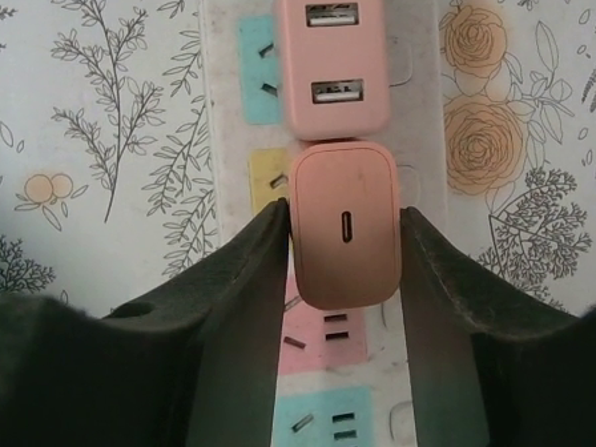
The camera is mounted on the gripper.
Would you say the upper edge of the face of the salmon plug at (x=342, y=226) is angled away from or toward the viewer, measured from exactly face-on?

Toward

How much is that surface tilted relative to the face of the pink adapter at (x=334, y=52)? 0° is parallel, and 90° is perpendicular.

2 deg

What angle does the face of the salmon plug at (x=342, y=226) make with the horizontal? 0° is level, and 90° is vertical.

2 deg

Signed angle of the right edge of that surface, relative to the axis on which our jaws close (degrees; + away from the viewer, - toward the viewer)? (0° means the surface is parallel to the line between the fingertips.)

8

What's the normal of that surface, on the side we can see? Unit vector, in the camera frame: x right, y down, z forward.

(0.03, 0.24, -0.97)

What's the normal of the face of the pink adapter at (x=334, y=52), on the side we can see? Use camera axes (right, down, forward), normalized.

(0.07, 0.23, -0.97)

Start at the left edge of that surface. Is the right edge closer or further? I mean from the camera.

Further

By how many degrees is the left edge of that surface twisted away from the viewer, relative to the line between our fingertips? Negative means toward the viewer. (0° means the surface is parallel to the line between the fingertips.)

-10

